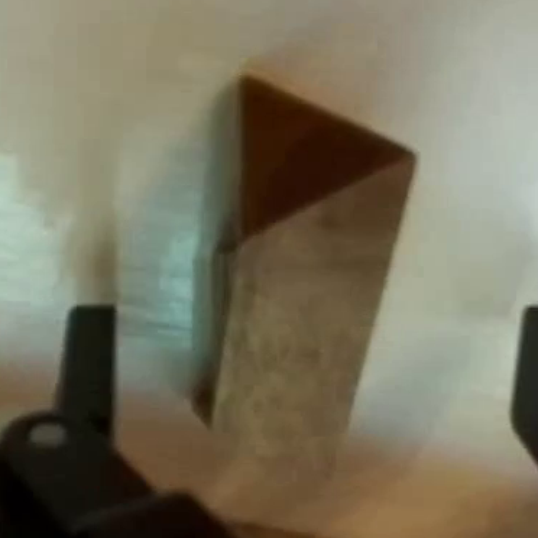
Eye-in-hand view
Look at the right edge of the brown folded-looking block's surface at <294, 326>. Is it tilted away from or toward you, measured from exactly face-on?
away from me
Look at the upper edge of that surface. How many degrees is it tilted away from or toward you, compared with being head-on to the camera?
42 degrees toward me
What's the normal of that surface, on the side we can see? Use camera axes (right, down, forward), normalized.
(0.12, 0.62, -0.77)
